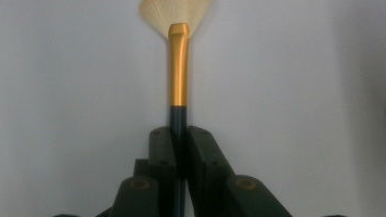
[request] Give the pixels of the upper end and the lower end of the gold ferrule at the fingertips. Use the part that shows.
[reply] (179, 23) and (178, 105)
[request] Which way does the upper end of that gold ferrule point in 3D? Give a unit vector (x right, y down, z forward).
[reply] (0.02, -1.00, 0.02)
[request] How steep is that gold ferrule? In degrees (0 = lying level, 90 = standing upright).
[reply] 0 degrees
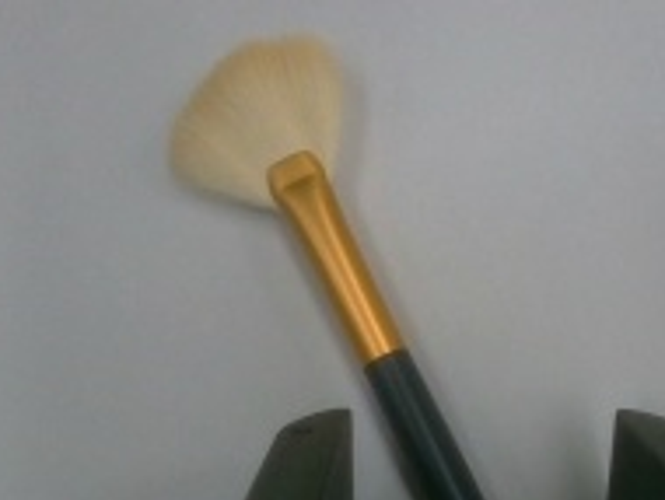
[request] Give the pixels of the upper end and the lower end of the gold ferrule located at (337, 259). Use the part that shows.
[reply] (287, 157) and (384, 356)
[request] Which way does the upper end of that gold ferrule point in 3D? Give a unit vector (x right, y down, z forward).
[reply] (-0.40, -0.83, 0.39)
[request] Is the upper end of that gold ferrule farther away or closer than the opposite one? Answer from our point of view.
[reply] Farther away
